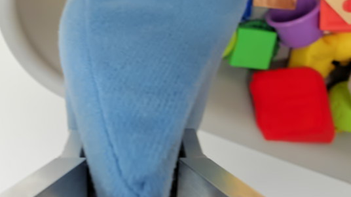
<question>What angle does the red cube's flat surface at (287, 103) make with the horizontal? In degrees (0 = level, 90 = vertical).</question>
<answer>42 degrees.</answer>
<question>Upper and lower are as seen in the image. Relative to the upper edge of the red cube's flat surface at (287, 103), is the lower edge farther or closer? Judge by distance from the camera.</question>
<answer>Closer.</answer>
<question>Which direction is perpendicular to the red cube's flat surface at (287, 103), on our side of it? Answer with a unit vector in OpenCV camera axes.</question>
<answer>x=-0.33, y=-0.17, z=-0.93</answer>
